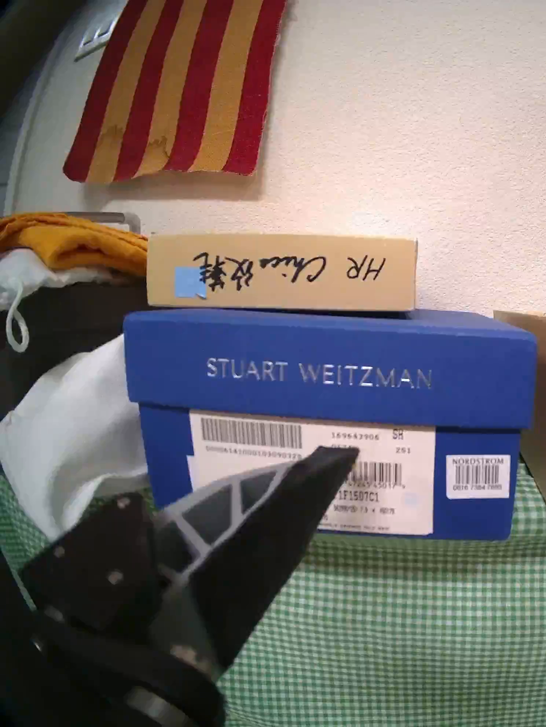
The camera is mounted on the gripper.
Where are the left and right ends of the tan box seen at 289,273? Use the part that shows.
146,272 and 415,278

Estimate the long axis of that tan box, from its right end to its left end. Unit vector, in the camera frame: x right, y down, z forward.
(-0.95, -0.02, 0.32)

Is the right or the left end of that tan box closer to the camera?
The right end

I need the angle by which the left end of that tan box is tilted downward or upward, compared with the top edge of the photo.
1° upward

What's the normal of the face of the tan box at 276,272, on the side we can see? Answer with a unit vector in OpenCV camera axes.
(-0.31, 0.25, -0.92)

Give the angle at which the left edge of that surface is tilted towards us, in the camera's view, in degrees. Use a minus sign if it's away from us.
-18

